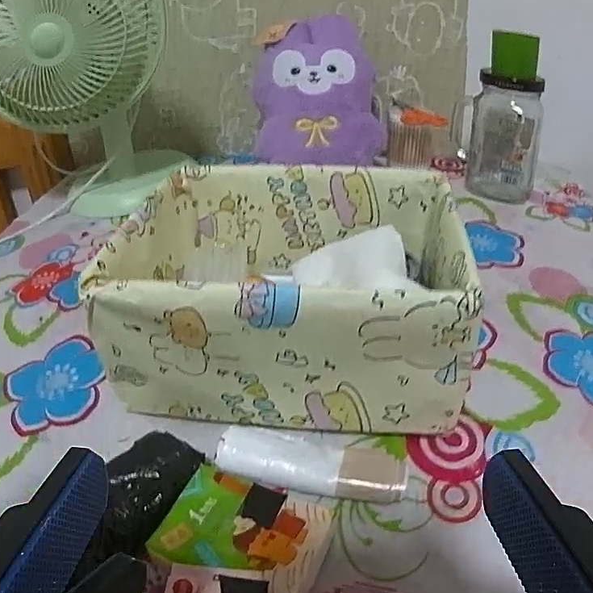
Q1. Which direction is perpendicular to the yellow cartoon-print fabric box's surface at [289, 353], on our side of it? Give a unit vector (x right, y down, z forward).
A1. (-0.10, 0.59, -0.80)

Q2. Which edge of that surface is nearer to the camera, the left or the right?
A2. Right.

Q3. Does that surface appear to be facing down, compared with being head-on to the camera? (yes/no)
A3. Yes.

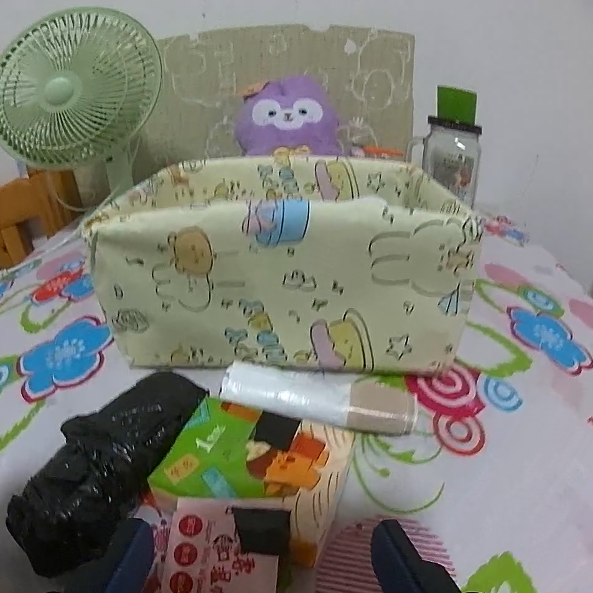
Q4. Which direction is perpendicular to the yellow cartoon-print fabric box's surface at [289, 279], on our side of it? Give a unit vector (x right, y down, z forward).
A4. (-0.03, 0.51, -0.86)

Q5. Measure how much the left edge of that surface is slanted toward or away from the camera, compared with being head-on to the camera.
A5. 3° away.

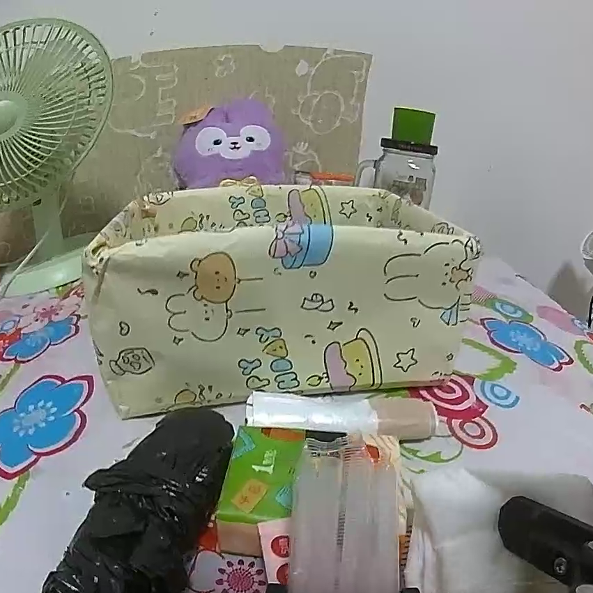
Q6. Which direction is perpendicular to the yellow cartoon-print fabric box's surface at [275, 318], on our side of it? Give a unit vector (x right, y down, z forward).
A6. (0.19, 0.41, -0.89)

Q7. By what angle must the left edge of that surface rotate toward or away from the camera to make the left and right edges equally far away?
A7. Turn it 10° away from the camera.

